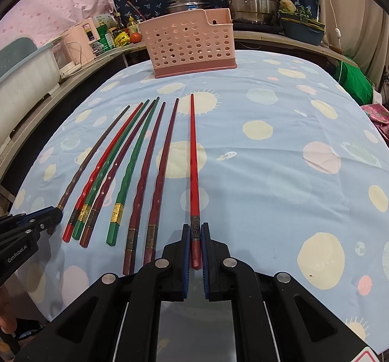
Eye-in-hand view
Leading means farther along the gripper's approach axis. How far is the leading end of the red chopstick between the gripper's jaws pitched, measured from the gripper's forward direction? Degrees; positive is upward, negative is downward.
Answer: 40
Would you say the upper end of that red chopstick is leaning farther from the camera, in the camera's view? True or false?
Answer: true
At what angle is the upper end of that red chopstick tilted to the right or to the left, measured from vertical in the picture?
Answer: to the left by 1 degree
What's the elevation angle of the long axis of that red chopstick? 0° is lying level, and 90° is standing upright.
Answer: 2 degrees
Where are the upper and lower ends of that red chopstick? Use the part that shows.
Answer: [192, 93] and [196, 269]
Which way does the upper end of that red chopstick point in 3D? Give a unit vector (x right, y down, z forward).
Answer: (-0.02, -0.80, 0.60)
